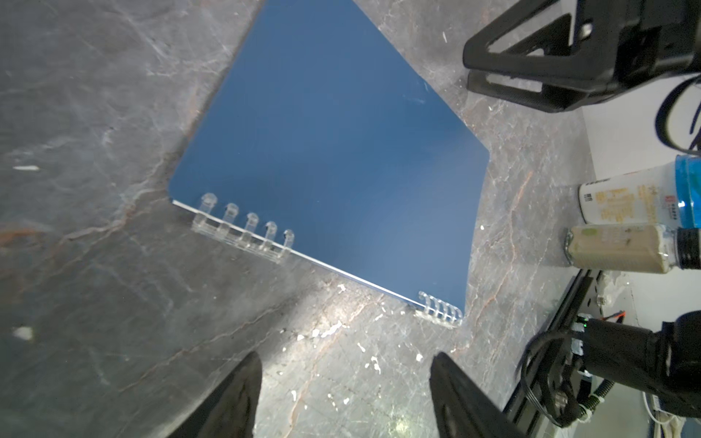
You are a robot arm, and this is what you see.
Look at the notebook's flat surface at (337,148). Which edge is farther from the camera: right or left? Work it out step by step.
Normal (right, down, forward): x=0.54, y=-0.08, z=-0.84
Result: The right edge
